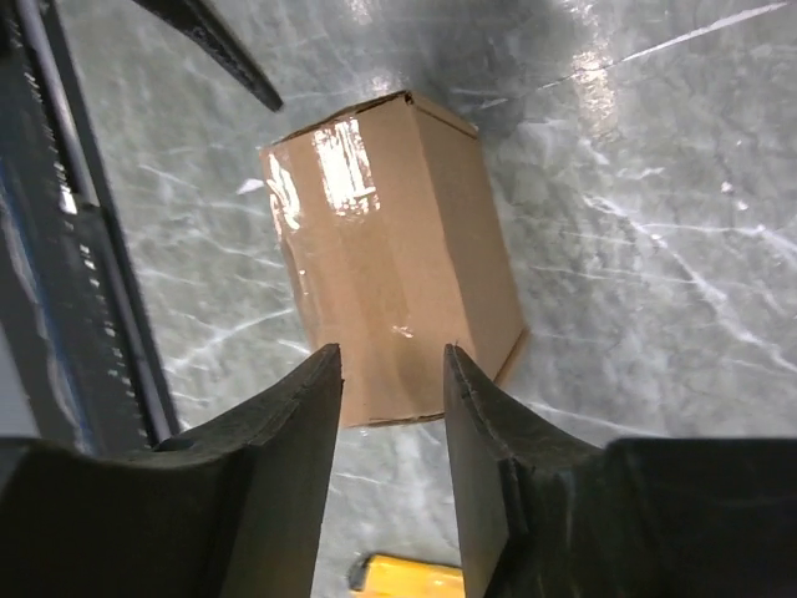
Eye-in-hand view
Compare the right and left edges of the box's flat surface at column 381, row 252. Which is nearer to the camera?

Right.

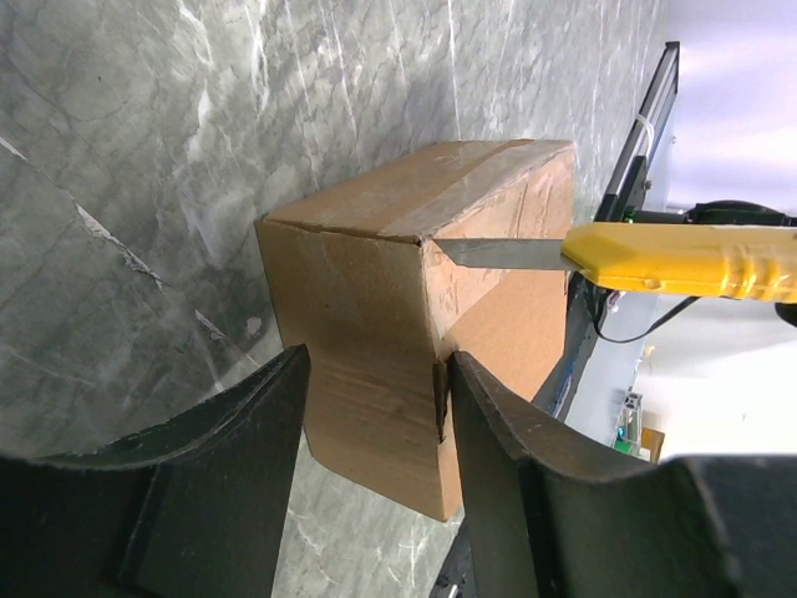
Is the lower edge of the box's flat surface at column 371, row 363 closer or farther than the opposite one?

Farther.

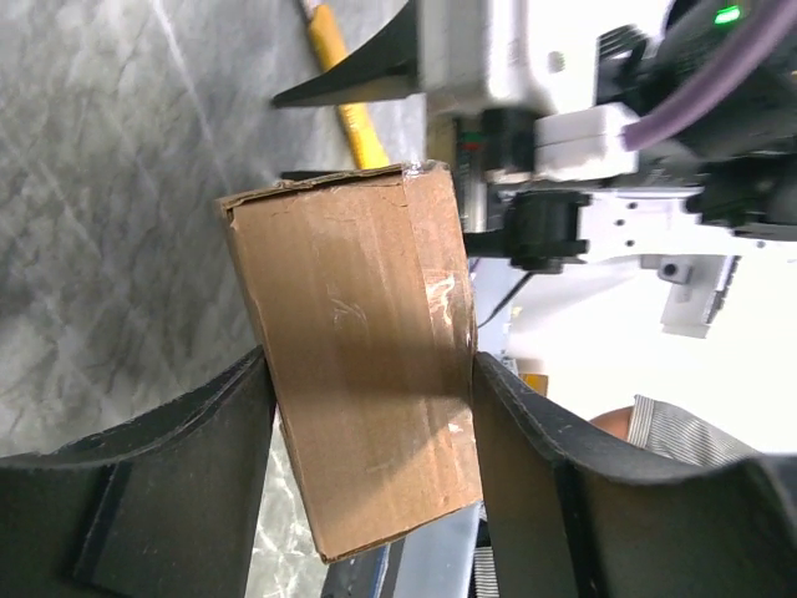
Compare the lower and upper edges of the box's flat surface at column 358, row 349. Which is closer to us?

Upper.

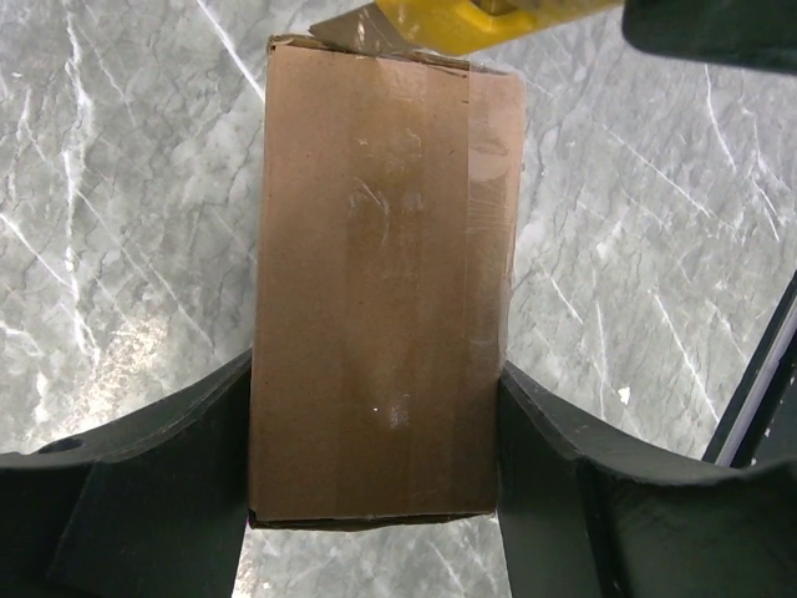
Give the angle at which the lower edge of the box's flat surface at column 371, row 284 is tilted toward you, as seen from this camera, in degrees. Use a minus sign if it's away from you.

0

